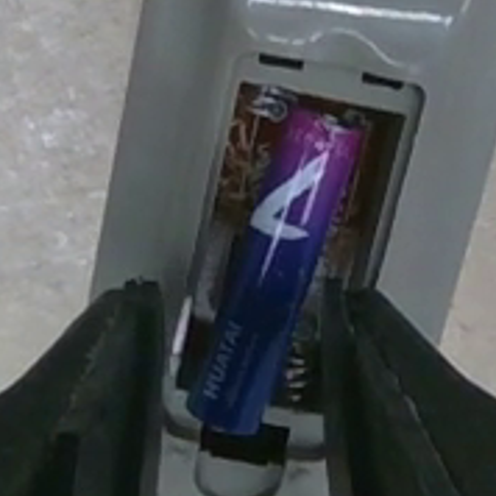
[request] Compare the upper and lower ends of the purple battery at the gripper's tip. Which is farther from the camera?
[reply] the lower end
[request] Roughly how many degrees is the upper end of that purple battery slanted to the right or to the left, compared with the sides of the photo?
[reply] to the right by 18 degrees
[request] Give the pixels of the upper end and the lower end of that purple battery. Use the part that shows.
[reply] 325,110 and 219,432
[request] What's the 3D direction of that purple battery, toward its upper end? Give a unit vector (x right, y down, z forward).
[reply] [0.30, -0.90, -0.31]
